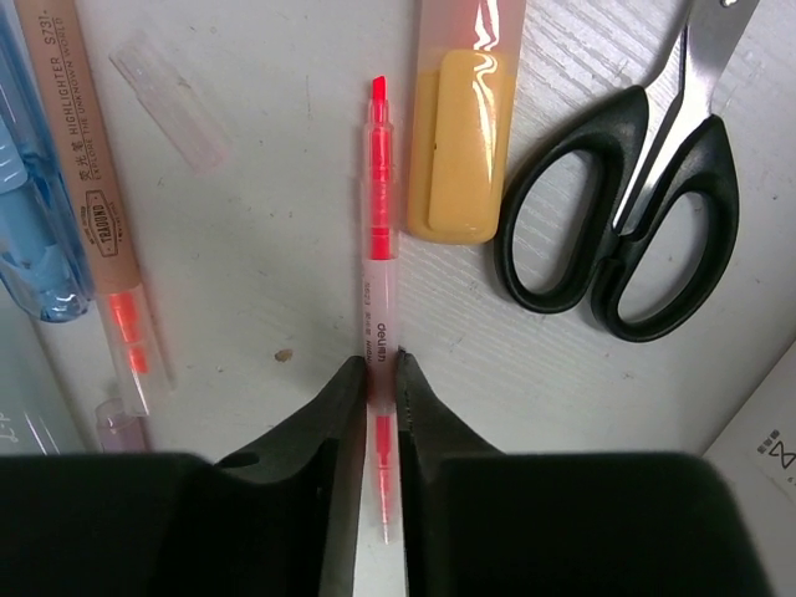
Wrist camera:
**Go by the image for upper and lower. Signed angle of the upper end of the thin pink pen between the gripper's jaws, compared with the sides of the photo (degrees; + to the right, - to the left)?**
-1

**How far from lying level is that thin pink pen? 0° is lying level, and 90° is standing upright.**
0 degrees.

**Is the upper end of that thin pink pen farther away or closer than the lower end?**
Closer.

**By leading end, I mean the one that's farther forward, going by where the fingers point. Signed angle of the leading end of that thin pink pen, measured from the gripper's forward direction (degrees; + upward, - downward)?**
61

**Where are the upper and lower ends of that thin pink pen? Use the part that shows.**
377,77 and 385,541

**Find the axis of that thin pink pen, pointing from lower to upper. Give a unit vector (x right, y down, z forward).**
(0.00, -0.94, -0.35)

